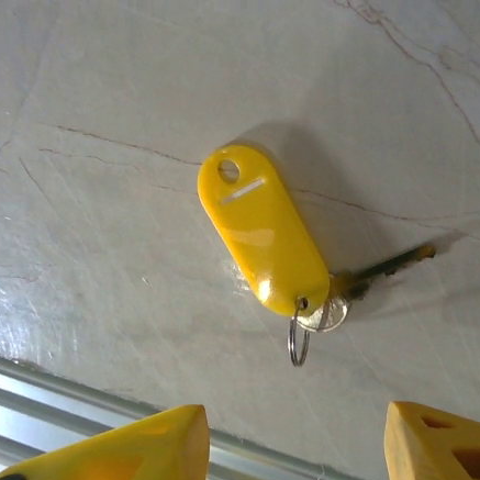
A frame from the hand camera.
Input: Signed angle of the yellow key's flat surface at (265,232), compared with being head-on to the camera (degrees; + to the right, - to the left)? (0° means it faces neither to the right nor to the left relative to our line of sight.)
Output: -13
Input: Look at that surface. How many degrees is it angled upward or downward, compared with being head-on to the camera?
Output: down by 16 degrees
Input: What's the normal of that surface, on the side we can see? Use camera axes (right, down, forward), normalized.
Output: [-0.28, 0.29, -0.92]
